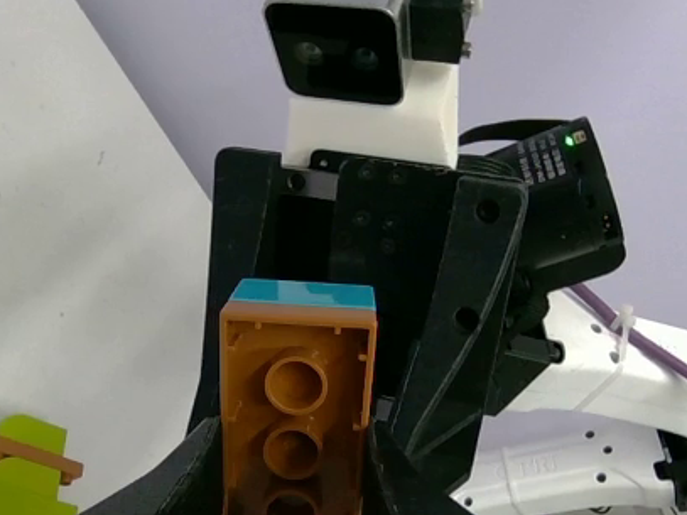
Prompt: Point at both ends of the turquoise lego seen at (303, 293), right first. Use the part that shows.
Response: (376, 298) and (231, 288)

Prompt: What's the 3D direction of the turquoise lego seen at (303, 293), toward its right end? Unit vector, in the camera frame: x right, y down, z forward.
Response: (1.00, 0.07, 0.01)

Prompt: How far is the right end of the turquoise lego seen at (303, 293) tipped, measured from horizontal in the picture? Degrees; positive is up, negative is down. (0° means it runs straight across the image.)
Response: -4

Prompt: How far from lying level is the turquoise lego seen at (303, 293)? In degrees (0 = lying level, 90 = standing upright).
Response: 53 degrees

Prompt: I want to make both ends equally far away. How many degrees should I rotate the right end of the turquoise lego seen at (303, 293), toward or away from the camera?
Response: Turn it away from the camera by 3 degrees

